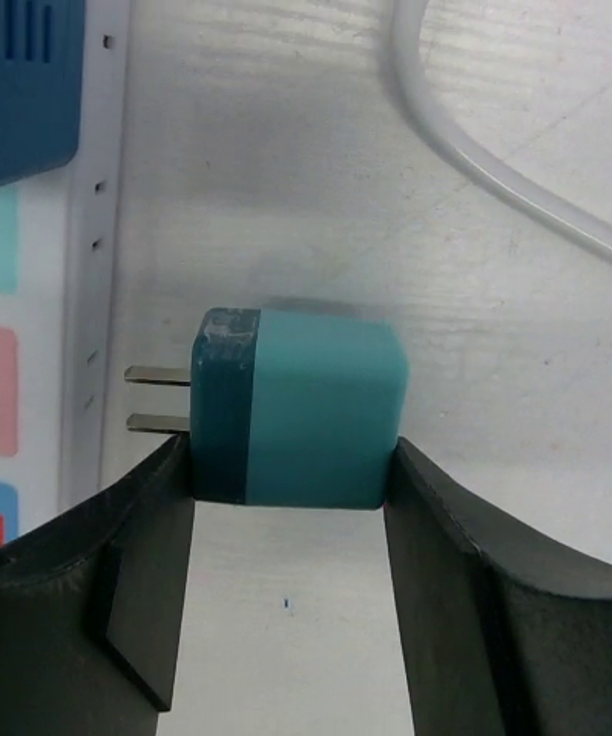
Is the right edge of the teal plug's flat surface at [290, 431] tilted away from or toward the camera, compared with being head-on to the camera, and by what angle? Away from the camera by 2°.
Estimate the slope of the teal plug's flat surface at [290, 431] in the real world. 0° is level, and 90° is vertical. 4°.
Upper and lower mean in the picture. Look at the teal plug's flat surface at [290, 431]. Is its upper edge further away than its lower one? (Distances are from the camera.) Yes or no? No.
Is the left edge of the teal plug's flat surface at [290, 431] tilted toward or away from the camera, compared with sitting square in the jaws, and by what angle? Toward the camera by 2°.
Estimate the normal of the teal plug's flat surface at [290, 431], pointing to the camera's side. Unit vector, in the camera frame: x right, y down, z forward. x=0.05, y=0.35, z=-0.94
